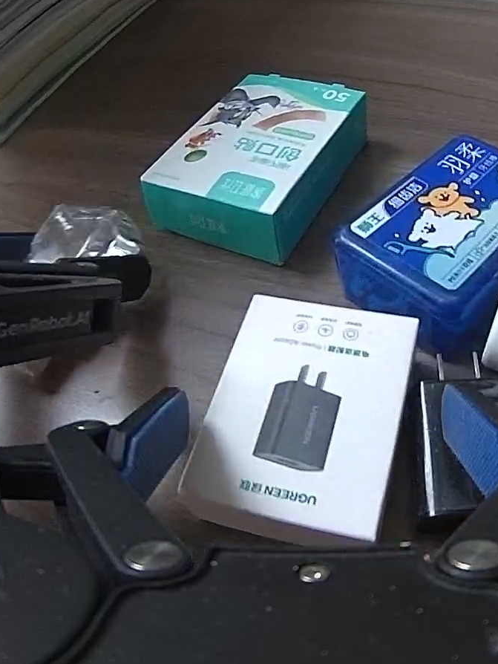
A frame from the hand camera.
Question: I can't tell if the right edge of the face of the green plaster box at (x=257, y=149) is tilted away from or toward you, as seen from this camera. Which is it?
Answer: Toward.

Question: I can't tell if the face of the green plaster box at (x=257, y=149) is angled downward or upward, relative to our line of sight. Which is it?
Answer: Up.

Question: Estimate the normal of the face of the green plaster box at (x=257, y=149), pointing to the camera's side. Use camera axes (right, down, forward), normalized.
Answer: [-0.16, -0.57, -0.80]

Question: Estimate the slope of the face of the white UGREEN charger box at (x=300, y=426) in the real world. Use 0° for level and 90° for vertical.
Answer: 1 degree.

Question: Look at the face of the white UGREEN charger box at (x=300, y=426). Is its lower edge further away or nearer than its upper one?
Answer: Nearer.

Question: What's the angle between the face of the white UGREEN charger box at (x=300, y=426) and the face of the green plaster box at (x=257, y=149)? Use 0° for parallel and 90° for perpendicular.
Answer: 1 degree.

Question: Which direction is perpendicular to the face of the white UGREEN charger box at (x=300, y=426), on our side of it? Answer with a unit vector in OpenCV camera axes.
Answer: [-0.19, -0.57, -0.80]

